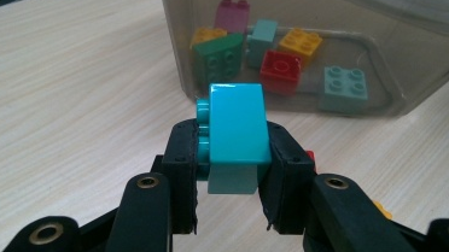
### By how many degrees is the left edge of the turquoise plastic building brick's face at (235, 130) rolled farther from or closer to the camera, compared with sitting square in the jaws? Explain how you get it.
Normal (right, down, forward): x=0.08, y=-0.53, z=-0.84
Line between the fingertips: x=1.00, y=0.00, z=0.08
Result: 1° closer to the camera

